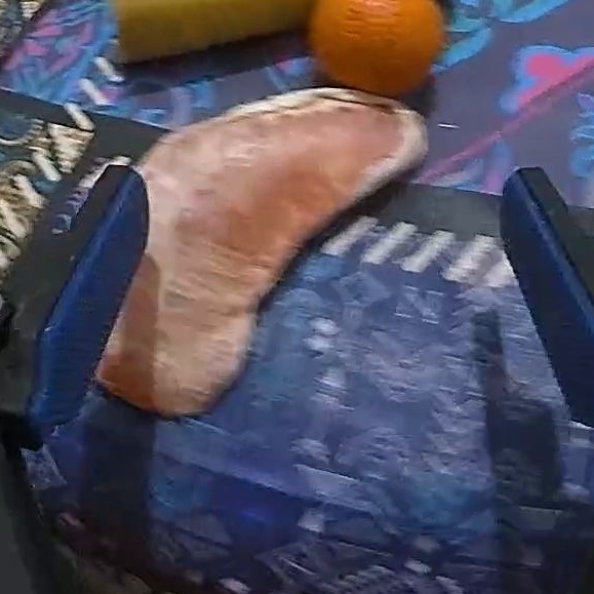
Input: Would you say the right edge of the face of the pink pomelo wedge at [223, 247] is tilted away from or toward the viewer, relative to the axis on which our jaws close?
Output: Away.
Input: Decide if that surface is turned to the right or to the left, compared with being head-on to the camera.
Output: Right.
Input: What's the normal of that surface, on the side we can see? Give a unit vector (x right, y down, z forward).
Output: x=0.29, y=-0.02, z=-0.96
